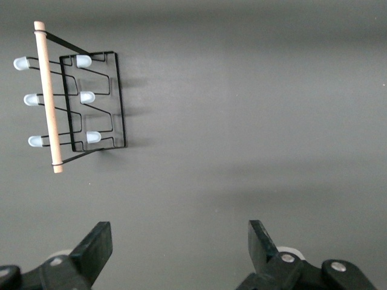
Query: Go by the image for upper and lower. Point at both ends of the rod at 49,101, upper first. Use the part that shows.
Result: 38,21 and 58,172
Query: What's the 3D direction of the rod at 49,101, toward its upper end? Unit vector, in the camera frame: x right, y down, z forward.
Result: (-0.03, -0.99, -0.15)
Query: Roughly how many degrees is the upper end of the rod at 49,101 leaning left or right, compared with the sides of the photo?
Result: 7 deg left
